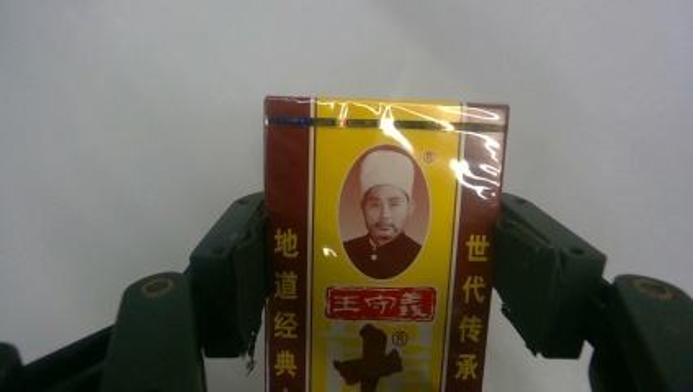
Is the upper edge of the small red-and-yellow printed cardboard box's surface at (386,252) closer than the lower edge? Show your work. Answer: Normal (right, down, forward): x=-0.01, y=0.11, z=-0.99
Result: yes
